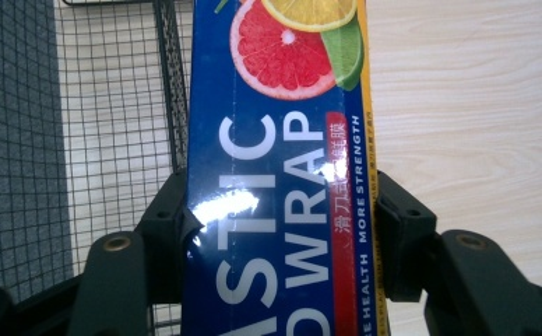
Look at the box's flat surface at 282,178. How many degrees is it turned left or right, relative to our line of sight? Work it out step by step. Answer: Normal (right, down, forward): (0.07, -0.19, -0.98)
Result: 6° right.
